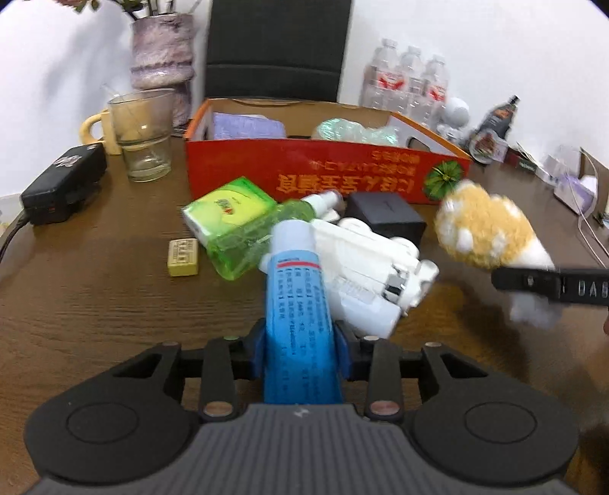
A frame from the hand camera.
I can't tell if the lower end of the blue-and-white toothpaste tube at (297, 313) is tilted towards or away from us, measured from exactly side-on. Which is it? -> Towards us
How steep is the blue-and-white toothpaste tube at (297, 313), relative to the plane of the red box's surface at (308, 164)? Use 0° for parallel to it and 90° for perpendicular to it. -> 84°
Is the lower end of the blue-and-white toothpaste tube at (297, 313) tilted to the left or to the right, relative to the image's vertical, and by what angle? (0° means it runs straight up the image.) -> 6° to the right
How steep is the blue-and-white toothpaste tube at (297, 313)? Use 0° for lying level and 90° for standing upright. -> 6°
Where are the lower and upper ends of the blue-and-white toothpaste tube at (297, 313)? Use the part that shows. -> (306, 406) and (288, 219)
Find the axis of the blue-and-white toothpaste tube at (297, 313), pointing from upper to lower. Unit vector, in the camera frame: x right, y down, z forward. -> x=0.10, y=0.71, z=-0.70
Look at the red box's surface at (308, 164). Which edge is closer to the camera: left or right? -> The left edge
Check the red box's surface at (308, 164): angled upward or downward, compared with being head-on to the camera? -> Downward
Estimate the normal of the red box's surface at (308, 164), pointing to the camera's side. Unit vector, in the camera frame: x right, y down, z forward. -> x=0.20, y=0.67, z=-0.71
